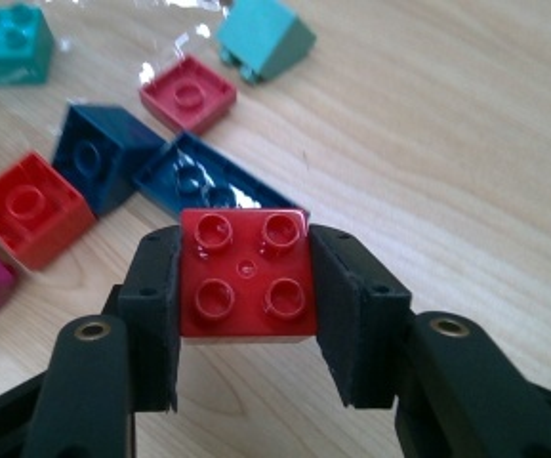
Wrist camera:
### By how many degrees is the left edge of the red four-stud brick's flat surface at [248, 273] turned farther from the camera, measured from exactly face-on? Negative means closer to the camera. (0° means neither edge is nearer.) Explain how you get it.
Normal (right, down, forward): (0.15, -0.36, -0.92)
Result: -5

